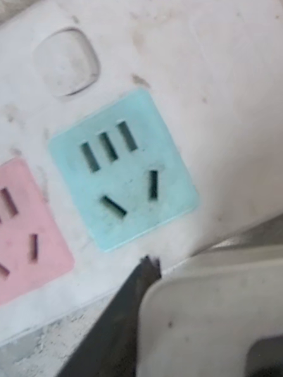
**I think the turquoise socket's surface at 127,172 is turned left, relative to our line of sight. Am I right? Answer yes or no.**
yes

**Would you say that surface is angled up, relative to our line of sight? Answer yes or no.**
no

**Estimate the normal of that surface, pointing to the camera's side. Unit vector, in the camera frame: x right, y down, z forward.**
(-0.45, 0.36, -0.82)

